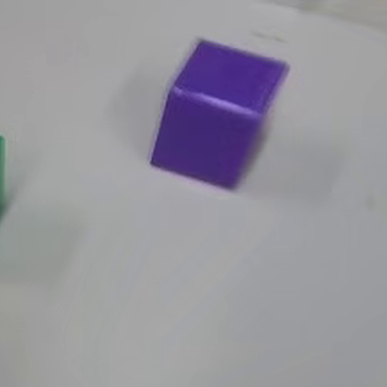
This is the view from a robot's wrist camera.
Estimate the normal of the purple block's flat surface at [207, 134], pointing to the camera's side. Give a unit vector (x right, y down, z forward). [-0.25, 0.50, -0.83]
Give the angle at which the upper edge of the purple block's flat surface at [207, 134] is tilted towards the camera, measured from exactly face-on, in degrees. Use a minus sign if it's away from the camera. 27
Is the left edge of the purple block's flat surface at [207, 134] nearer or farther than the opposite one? Farther
